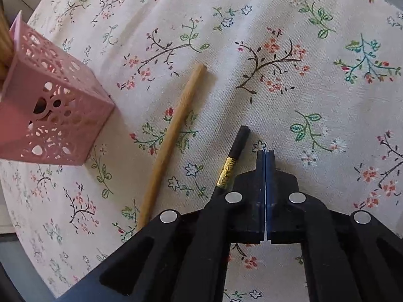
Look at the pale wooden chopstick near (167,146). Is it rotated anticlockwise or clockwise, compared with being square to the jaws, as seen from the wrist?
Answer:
Clockwise
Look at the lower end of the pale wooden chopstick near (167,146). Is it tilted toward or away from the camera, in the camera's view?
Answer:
Away from the camera
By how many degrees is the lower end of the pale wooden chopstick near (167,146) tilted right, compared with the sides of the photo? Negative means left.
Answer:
-20
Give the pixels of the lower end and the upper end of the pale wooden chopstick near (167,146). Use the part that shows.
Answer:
(142,230) and (202,64)
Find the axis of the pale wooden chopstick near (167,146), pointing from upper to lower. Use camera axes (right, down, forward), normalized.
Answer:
(-0.37, 0.92, 0.11)
